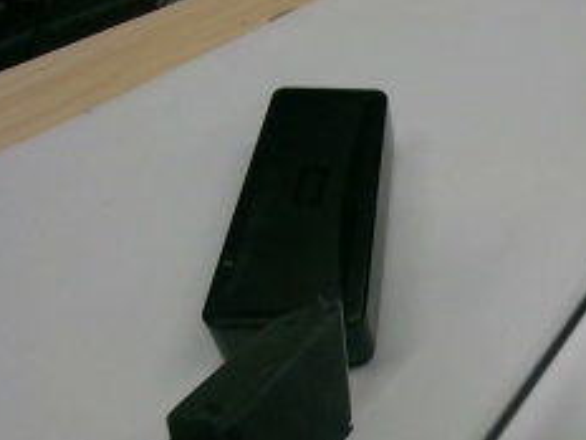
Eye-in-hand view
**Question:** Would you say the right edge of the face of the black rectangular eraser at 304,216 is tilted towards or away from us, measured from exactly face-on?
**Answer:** Towards

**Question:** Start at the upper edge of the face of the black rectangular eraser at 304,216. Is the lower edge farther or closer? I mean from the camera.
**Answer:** Closer

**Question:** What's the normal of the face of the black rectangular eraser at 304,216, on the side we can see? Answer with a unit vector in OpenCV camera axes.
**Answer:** (-0.21, -0.68, -0.70)

